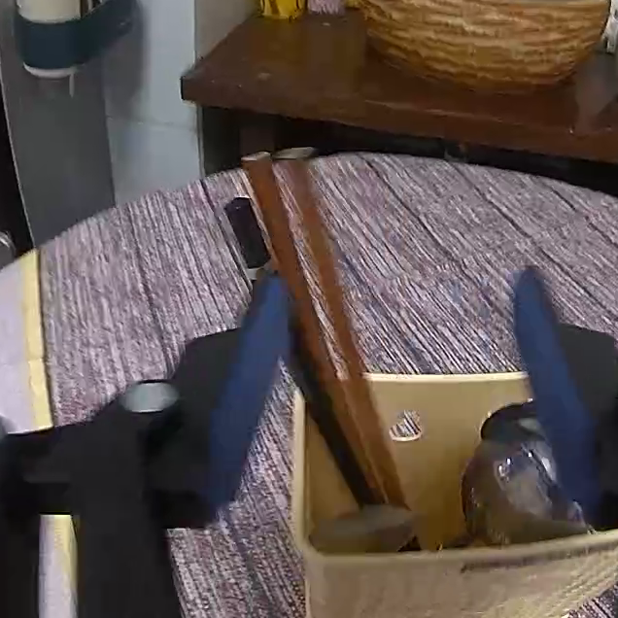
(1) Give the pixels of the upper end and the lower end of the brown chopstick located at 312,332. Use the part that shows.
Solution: 254,154 and 380,505
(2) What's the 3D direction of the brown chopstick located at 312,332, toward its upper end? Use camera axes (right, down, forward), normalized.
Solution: (-0.29, -0.85, -0.43)
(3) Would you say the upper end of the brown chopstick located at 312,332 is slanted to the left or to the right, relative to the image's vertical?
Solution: left
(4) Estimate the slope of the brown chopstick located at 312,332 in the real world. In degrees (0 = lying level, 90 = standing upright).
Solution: 64°
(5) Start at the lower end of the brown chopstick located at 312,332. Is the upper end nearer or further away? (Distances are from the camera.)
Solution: nearer
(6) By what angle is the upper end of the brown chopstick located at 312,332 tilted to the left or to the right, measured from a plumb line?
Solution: left by 21°
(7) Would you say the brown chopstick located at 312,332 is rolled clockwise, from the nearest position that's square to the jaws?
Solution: no
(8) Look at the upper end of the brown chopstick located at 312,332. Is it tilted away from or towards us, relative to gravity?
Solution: away
